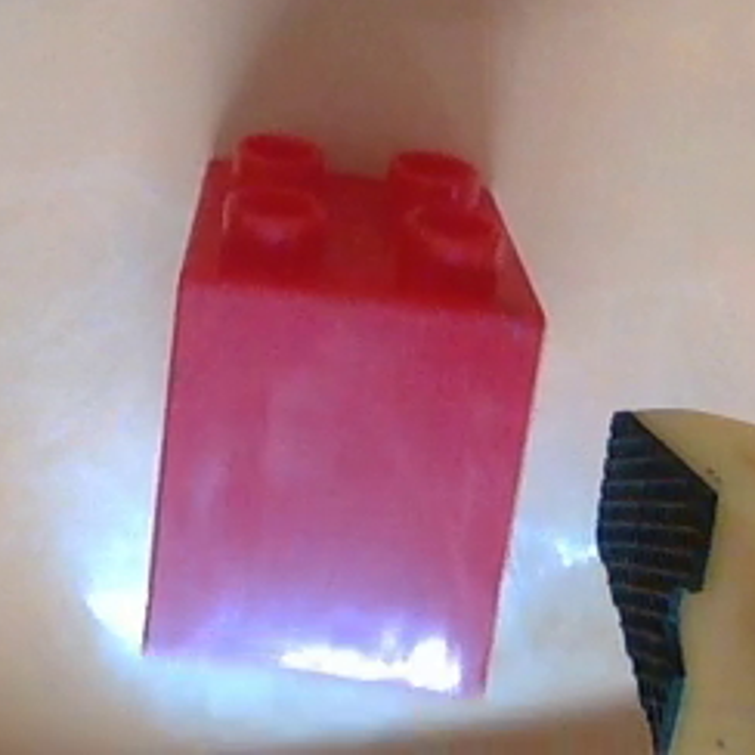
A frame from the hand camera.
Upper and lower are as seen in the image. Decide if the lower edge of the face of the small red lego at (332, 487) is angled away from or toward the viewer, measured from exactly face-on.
Away
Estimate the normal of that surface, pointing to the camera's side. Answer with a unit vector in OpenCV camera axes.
(0.05, 0.46, -0.89)
